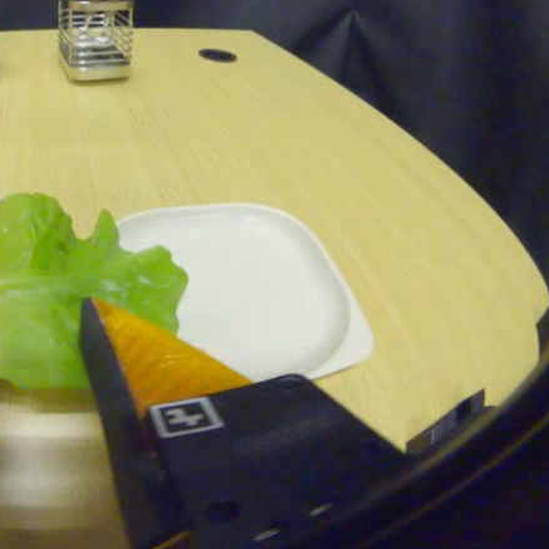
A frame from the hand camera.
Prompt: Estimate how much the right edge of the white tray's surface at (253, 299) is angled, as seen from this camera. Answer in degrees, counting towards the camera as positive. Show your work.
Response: Normal (right, down, forward): (0.34, -0.56, -0.76)
Result: -21

